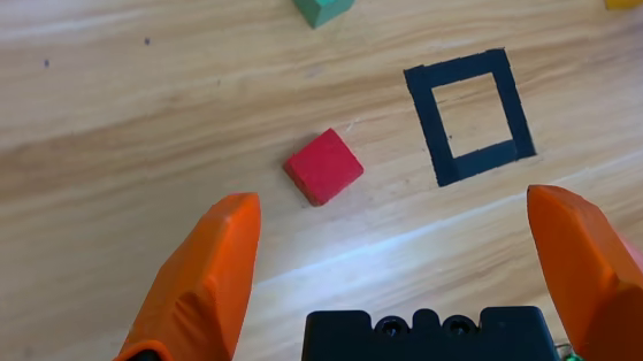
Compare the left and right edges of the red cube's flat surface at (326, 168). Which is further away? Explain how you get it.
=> Normal (right, down, forward): [0.16, -0.13, -0.98]
Result: Right.
